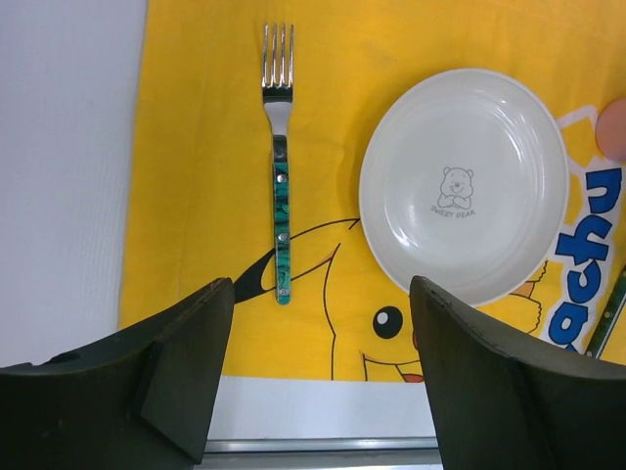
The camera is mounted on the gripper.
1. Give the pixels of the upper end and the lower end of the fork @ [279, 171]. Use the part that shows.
[274, 23] and [284, 304]
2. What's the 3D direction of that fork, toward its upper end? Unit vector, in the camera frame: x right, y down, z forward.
(-0.03, -0.99, -0.10)
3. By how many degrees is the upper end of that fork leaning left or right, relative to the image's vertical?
2° left
